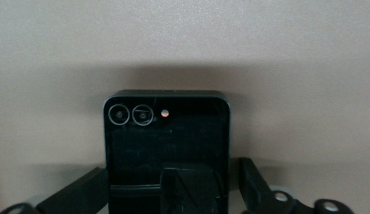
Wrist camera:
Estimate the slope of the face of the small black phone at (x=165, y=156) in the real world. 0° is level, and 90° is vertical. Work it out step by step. Normal (right, down, forward): (-0.04, 0.23, -0.97)
Up: (-0.04, 0.28, -0.96)
Result: 3°
